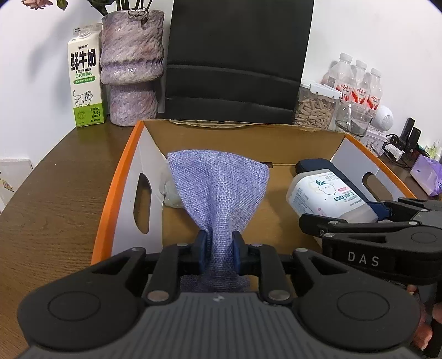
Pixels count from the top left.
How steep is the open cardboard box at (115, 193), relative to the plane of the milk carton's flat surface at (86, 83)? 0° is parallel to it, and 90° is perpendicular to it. 82 degrees
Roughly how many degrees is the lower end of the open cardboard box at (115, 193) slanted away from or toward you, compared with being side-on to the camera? Toward by 54 degrees
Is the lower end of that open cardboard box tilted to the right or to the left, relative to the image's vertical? Left
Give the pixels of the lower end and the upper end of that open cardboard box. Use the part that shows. (99, 266) and (140, 122)
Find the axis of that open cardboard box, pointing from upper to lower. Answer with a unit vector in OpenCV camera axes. [0.18, 0.61, -0.77]
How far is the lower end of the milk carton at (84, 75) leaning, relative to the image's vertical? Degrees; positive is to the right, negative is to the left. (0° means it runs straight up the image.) 4
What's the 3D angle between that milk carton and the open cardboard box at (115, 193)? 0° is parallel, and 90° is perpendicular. 88 degrees
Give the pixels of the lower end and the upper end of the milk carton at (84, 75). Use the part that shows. (91, 126) and (83, 25)
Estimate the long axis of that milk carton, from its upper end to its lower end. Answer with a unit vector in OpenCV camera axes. [-0.09, 0.81, 0.58]
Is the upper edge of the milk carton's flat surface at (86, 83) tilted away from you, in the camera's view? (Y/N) N
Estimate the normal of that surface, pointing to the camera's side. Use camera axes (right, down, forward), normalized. [0.32, 0.58, -0.75]
